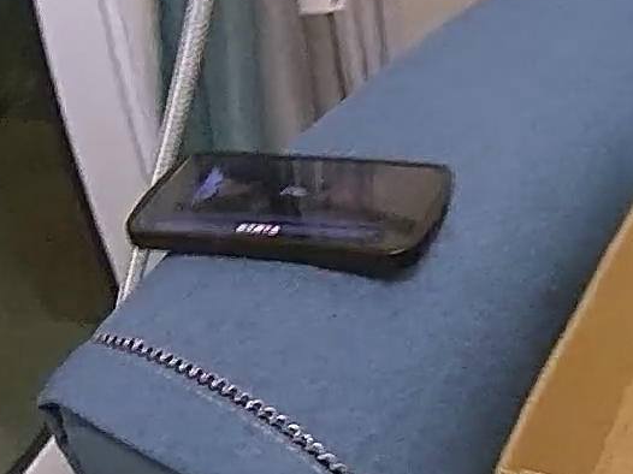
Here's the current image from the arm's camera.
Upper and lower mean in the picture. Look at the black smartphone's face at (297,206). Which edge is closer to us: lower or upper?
Lower.
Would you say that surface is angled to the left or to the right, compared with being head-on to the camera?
Left.
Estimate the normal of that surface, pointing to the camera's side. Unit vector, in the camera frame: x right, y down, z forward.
(-0.16, -0.81, -0.57)
